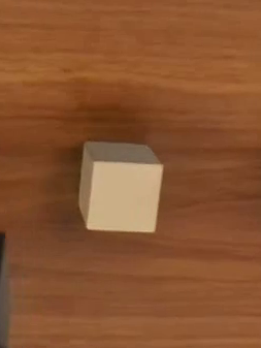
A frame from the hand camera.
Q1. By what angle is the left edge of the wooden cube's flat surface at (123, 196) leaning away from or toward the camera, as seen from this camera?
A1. Toward the camera by 8 degrees.

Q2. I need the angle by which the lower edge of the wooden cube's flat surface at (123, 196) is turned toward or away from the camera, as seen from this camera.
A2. Away from the camera by 19 degrees.

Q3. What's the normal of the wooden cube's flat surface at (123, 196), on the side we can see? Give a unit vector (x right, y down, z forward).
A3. (0.14, 0.30, -0.94)

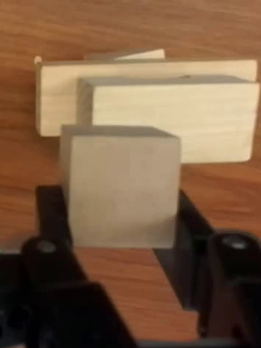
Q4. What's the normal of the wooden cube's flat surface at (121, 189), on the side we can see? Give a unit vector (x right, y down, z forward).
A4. (0.17, 0.17, -0.97)

